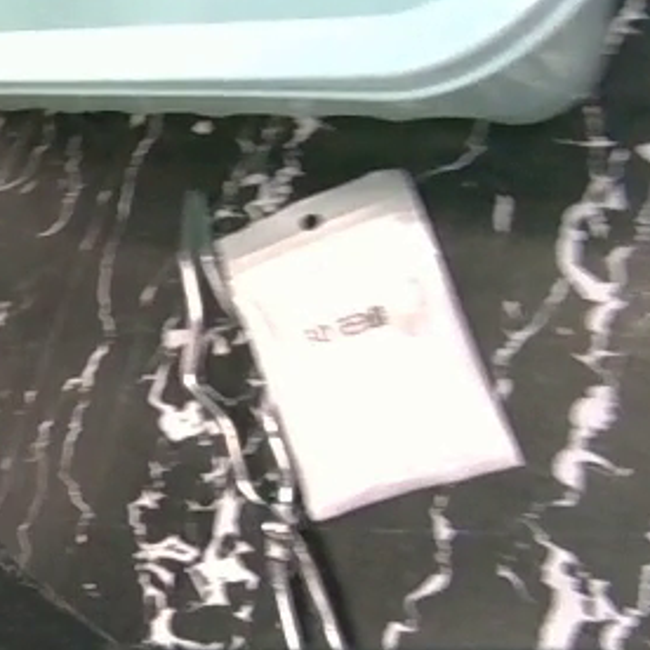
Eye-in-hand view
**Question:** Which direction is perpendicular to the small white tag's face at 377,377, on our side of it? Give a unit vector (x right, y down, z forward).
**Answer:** [-0.15, -0.04, -0.99]

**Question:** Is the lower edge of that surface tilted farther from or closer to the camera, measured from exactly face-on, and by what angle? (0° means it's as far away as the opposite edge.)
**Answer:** 0°

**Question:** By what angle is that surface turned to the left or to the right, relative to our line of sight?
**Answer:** left by 6°

